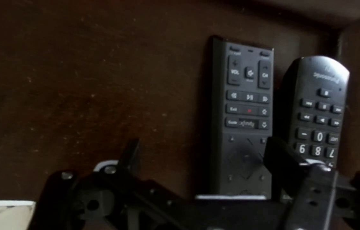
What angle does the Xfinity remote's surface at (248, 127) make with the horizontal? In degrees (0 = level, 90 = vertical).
5 deg
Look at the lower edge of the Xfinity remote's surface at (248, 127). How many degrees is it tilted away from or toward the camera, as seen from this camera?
toward the camera by 1 deg
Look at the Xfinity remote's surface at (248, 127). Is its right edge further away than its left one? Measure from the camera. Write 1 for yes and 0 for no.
1
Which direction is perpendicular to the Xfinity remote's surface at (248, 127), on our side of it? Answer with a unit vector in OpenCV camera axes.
[0.34, -0.06, -0.94]
